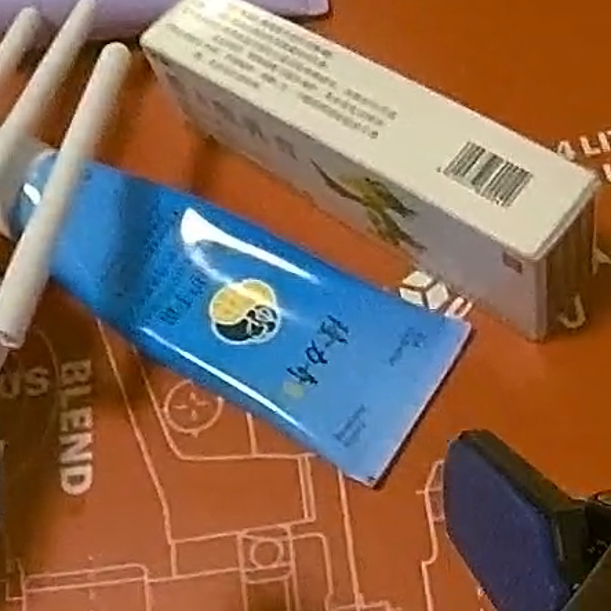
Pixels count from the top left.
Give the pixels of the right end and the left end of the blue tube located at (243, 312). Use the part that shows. (424, 414) and (63, 208)
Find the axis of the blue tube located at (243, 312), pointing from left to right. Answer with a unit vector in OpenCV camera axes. x=0.84, y=0.47, z=-0.26
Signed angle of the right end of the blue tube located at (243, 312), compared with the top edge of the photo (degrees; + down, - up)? 30
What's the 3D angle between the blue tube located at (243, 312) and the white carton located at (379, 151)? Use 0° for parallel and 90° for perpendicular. 12°.
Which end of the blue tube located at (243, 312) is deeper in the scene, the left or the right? Left.
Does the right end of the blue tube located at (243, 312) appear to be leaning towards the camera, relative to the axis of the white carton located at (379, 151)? No.
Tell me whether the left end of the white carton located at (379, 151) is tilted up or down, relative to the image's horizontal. Up.
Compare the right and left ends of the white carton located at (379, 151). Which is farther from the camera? Left.
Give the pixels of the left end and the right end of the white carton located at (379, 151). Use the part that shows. (150, 24) and (604, 282)
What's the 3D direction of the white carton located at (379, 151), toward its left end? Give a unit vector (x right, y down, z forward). x=-0.74, y=-0.51, z=0.44
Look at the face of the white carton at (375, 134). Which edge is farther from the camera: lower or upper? Upper.
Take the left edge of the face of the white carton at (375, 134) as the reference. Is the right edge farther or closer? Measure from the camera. Closer.
